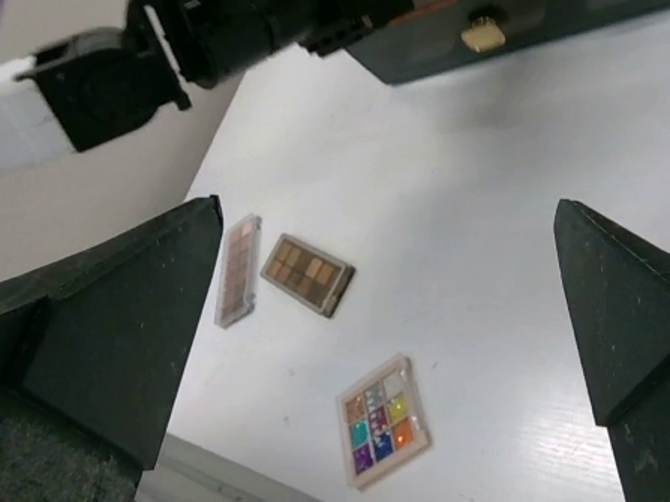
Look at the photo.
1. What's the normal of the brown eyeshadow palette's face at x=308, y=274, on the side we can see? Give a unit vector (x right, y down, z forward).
[-0.71, -0.39, -0.59]
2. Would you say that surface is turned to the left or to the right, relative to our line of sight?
Left.
